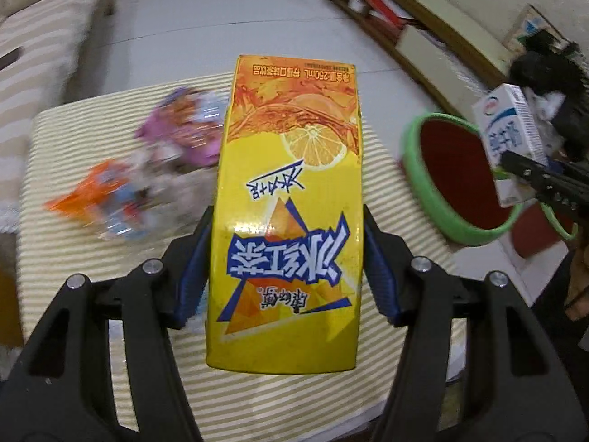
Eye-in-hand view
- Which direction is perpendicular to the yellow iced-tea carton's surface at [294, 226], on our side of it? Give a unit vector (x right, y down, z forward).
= x=0.07, y=-0.14, z=-0.99
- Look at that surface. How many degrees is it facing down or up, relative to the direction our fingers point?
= Up by 40°.
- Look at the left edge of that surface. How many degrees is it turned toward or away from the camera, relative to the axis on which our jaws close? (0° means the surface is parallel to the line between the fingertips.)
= Toward by 2°.
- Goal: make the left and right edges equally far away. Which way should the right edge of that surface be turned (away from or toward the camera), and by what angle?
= Turn it toward the camera by 4°.
